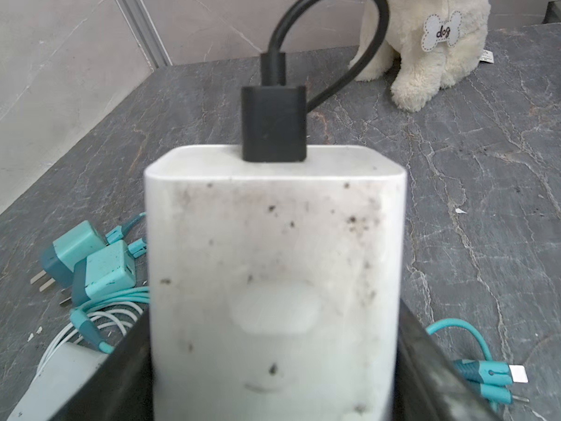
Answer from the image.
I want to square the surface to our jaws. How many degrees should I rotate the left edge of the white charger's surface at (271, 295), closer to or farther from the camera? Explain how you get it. Normal (right, down, forward): [0.01, 0.30, -0.96]
Line between the fingertips: [1.00, -0.01, 0.02]
Result: Turn it closer to the camera by 1 degree.
